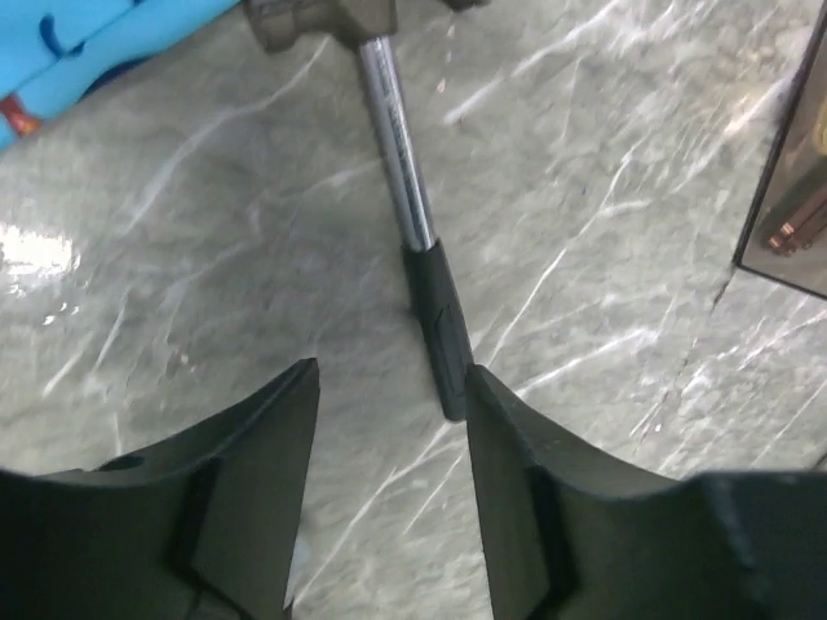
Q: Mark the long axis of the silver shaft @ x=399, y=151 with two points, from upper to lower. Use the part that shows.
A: x=371, y=40 and x=423, y=251
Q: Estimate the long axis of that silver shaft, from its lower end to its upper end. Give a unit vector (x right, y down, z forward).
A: [-0.23, -0.82, -0.52]
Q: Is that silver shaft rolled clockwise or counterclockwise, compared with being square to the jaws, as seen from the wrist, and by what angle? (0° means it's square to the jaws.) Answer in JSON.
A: {"direction": "CCW", "degrees": 14}
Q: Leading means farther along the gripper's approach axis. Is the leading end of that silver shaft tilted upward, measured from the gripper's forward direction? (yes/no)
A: Yes.
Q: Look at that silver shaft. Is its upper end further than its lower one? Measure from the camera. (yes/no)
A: No.
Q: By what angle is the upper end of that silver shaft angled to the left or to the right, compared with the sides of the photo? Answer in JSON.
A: {"direction": "left", "degrees": 14}
